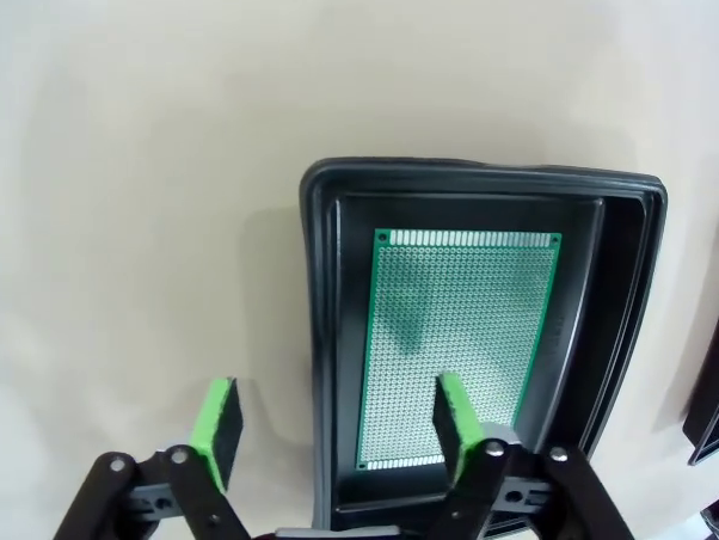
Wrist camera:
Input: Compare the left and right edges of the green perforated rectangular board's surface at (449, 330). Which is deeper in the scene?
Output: Right.
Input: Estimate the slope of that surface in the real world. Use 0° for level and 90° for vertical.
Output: 0 degrees.
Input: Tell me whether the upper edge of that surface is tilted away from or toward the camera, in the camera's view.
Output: Toward.
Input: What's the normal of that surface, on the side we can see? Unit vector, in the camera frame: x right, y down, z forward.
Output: x=0.15, y=0.36, z=-0.92
